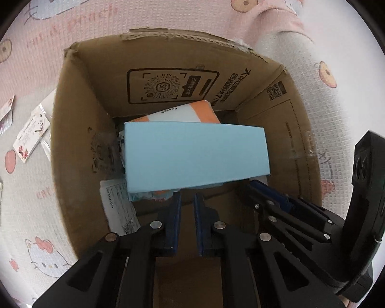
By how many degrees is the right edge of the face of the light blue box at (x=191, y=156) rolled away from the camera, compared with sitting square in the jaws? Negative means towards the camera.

18

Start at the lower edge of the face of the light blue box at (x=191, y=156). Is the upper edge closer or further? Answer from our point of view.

Further.

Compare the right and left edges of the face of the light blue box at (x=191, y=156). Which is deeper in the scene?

The right edge.

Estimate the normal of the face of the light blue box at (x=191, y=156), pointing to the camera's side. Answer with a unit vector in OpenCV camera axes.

[0.34, -0.15, -0.93]

